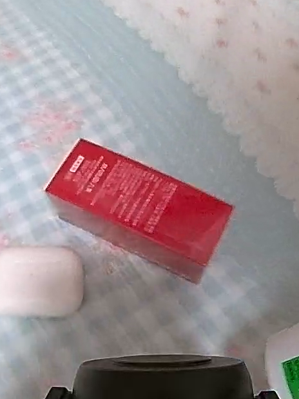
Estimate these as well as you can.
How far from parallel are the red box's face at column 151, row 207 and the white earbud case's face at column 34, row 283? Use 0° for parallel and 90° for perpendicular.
2 deg
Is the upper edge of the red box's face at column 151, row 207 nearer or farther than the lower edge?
farther
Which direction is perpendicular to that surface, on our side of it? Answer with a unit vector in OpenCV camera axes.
x=-0.01, y=-0.44, z=-0.90
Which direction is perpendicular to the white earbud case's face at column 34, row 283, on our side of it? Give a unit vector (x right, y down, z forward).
x=0.00, y=-0.47, z=-0.88
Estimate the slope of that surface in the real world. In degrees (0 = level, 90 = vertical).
2 deg
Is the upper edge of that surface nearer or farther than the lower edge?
farther
